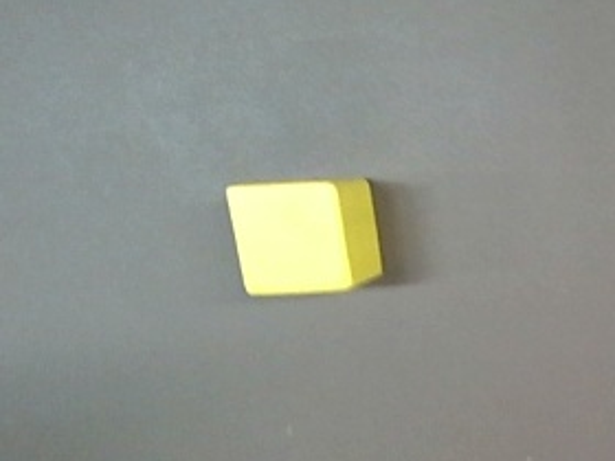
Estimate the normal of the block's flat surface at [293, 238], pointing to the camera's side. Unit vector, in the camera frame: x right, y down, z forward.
[-0.33, 0.10, -0.94]
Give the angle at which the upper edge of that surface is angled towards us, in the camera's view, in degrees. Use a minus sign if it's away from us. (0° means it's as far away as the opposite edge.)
7
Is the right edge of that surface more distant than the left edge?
no
